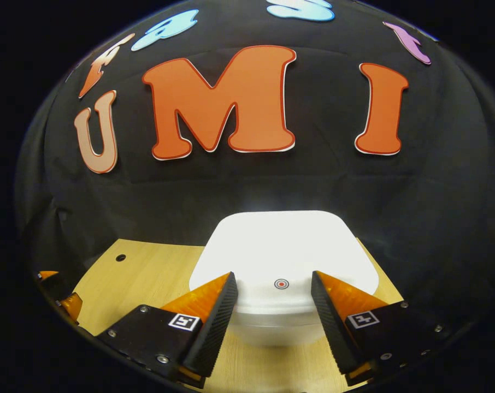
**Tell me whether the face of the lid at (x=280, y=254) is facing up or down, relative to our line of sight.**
up

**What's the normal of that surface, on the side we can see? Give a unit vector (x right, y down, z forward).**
[-0.07, -0.93, -0.37]

